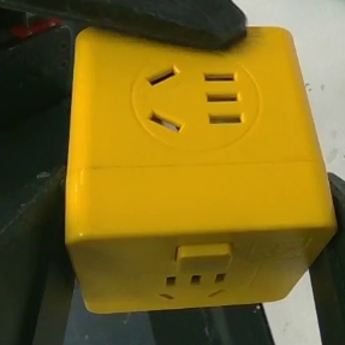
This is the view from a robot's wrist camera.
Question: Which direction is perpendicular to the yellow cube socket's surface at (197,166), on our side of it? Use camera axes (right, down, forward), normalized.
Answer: x=0.07, y=-0.44, z=-0.89

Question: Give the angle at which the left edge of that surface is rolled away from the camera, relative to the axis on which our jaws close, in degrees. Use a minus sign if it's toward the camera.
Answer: -7

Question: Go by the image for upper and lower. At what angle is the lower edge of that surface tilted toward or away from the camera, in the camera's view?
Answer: Toward the camera by 27 degrees

